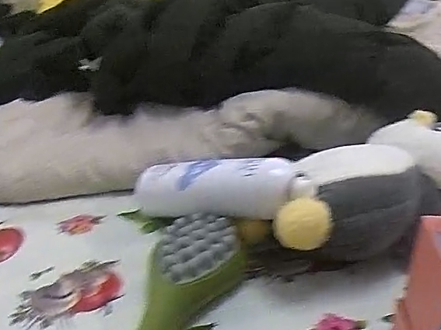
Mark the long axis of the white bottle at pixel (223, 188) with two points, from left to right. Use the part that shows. (134, 193) and (312, 187)
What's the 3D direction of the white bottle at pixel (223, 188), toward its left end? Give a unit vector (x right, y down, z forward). x=-0.75, y=-0.01, z=0.66
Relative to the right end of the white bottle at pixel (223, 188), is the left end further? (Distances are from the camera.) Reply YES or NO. YES
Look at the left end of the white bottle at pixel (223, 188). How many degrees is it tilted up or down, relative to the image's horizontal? 2 degrees down
